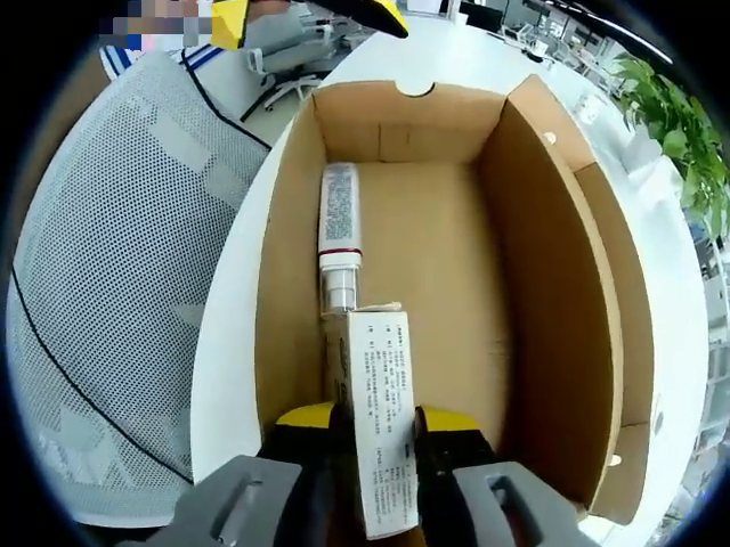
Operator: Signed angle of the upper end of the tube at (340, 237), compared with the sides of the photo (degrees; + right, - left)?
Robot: 2
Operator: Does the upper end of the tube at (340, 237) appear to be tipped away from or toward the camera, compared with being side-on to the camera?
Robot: Away.
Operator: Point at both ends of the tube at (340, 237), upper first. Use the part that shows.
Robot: (344, 163) and (338, 312)
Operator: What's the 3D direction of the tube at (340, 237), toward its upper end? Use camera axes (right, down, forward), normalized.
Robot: [0.00, -0.96, 0.28]
